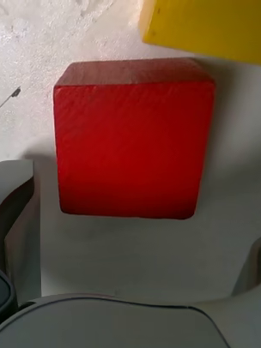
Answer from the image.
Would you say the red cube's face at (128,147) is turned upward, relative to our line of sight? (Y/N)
N
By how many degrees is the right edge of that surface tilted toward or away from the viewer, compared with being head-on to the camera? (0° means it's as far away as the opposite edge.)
0 degrees
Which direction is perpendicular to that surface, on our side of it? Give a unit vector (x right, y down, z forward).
x=0.01, y=0.39, z=-0.92
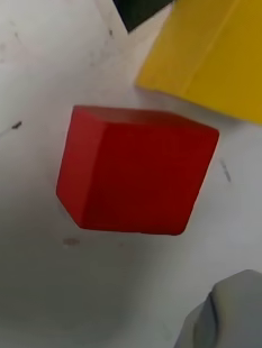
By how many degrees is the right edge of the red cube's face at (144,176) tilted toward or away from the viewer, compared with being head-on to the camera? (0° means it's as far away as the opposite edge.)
away by 20 degrees
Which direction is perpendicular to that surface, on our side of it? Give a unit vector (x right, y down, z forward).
x=0.30, y=0.29, z=-0.91
